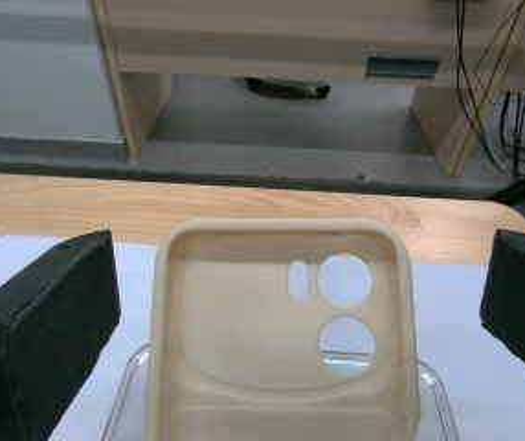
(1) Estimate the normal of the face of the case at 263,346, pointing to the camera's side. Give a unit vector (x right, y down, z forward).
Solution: x=0.05, y=-0.26, z=-0.96
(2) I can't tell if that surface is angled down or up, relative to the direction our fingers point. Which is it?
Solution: Up
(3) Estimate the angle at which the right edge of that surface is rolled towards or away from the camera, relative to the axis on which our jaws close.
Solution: 3° away from the camera
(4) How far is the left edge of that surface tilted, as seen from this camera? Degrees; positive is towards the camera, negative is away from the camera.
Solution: 3
